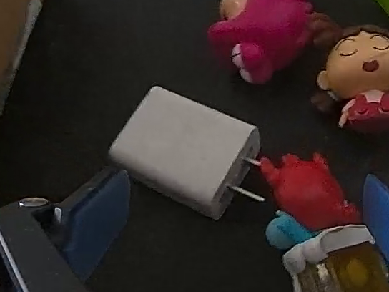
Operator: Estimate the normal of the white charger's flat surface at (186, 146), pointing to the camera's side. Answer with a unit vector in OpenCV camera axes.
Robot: [-0.20, -0.42, -0.89]
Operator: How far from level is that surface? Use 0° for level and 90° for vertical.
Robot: 5°
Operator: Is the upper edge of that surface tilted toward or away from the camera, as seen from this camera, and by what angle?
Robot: away by 25°
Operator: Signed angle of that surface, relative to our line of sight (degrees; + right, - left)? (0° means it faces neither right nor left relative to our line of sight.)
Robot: -13
